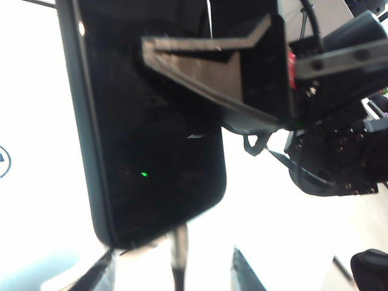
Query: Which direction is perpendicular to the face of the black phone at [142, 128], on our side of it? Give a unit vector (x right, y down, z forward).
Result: x=0.78, y=-0.03, z=-0.63
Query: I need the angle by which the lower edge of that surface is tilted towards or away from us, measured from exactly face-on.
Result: towards us by 6°
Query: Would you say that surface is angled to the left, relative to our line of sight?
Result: no
